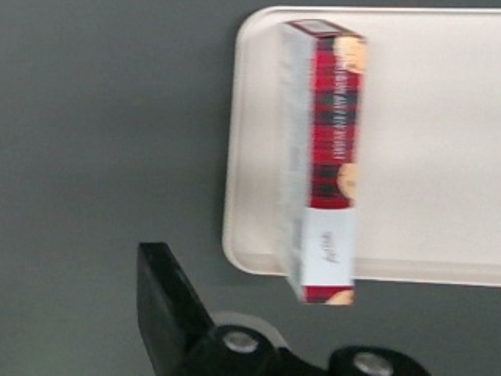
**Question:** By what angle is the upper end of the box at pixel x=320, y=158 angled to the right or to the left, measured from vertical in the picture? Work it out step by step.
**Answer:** Ends: upper x=326, y=19; lower x=312, y=303
Result: Right by 3 deg

